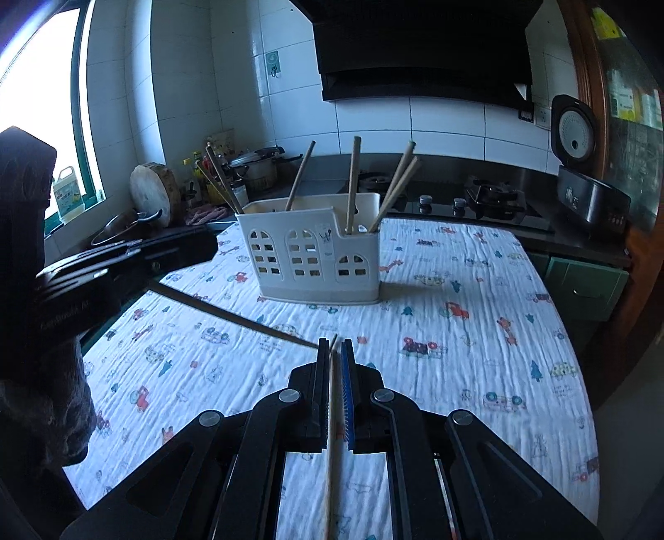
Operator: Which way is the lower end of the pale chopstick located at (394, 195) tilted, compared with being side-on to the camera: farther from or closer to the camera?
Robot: farther from the camera
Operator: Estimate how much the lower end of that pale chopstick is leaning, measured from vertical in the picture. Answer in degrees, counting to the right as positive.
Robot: -34
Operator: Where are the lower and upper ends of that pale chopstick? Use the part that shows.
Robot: (369, 232) and (418, 158)
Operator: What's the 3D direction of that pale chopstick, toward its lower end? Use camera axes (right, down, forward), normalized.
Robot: [-0.26, 0.45, 0.85]
